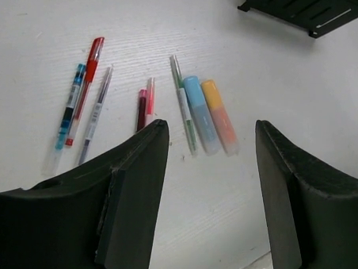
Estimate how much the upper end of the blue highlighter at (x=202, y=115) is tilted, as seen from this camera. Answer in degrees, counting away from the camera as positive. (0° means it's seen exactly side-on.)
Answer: -6
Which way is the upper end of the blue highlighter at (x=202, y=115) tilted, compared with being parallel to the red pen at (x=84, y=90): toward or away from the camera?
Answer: toward
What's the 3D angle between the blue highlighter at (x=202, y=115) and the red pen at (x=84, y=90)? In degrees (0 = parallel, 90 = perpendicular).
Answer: 33 degrees
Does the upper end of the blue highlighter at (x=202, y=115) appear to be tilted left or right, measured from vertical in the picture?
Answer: left
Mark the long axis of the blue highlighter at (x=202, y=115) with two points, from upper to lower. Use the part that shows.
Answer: (x=189, y=76) and (x=214, y=153)
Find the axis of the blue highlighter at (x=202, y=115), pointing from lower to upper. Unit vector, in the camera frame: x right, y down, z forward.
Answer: x=-0.32, y=-0.94, z=-0.14
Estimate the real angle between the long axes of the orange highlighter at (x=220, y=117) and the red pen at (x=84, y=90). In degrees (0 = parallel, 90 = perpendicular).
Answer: 37 degrees
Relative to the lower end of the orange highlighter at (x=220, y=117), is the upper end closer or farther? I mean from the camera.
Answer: closer
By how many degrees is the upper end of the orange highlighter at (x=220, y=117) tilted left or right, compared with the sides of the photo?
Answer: left by 22 degrees
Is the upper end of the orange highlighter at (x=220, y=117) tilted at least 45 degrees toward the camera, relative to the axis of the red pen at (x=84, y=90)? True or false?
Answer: false
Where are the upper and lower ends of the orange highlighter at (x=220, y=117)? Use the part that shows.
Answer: (x=206, y=81) and (x=235, y=154)
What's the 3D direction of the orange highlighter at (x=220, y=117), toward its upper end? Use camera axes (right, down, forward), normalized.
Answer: x=-0.39, y=-0.91, z=-0.16
